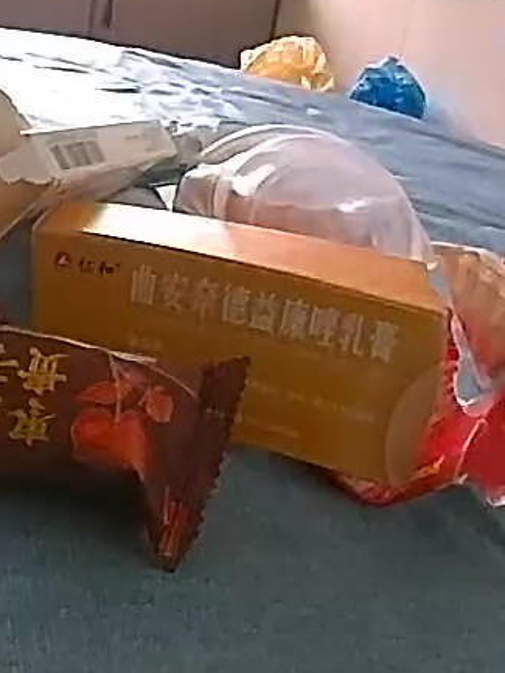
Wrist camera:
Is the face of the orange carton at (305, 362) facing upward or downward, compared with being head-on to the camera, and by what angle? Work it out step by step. Normal (right, down, forward): (-0.08, 0.32, -0.95)
Result: downward by 20 degrees
